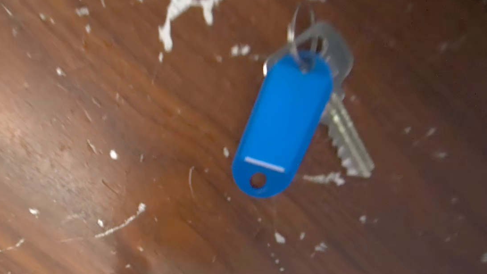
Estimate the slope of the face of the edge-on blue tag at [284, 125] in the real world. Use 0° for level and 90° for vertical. 4 deg
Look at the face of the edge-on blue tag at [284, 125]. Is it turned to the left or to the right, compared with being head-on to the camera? to the right
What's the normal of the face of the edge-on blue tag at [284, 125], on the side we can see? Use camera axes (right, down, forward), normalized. (0.21, 0.15, -0.97)
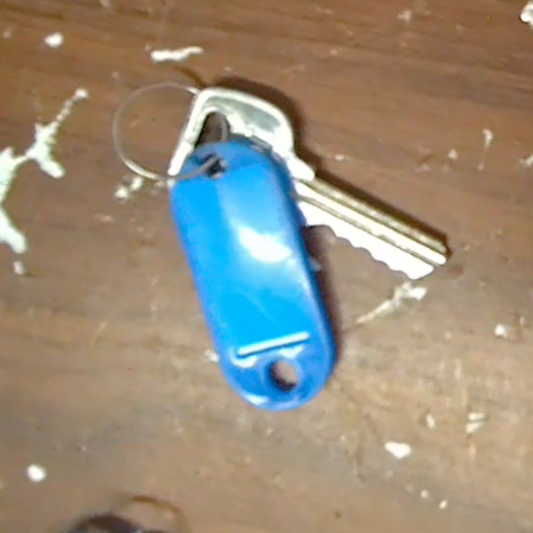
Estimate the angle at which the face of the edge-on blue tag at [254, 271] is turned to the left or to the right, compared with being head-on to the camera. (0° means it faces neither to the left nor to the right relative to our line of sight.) 24 deg to the left
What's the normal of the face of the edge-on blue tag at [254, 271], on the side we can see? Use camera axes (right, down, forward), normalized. (-0.38, 0.29, -0.88)
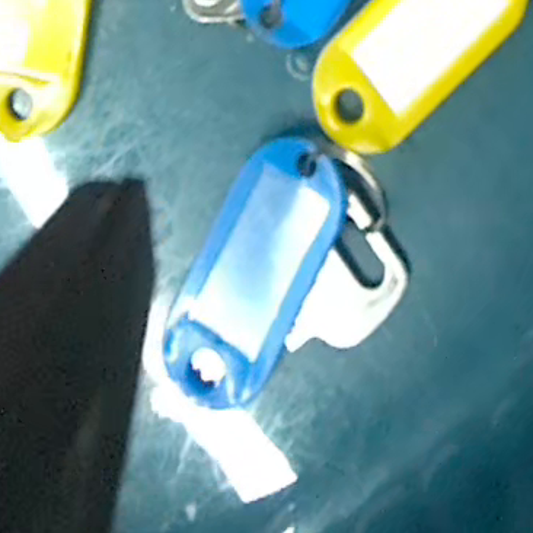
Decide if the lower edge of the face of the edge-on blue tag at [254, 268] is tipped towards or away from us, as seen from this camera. away from us
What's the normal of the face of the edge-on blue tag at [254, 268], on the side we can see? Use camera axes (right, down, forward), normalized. (-0.19, 0.32, -0.93)
